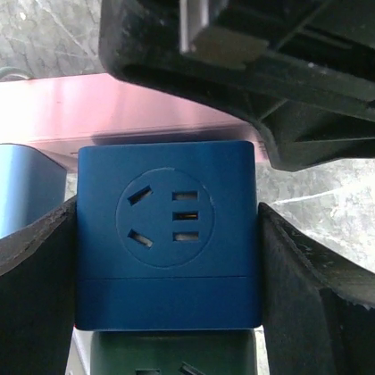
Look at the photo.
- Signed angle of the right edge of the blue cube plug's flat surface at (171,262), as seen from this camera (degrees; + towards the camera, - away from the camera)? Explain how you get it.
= Normal (right, down, forward): [-0.06, -0.09, -0.99]
Result: 6
